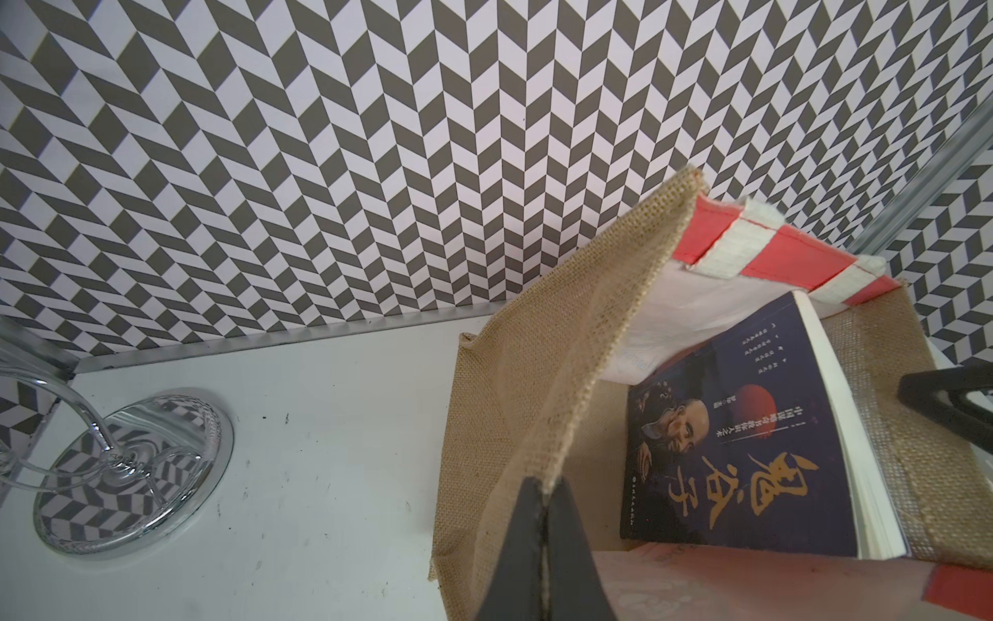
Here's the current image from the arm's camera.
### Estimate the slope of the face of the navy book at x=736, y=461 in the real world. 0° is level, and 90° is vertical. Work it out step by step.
Normal (right, down, forward): (-0.95, -0.29, -0.12)
Up: (0.04, -0.65, -0.76)
Result: 76°

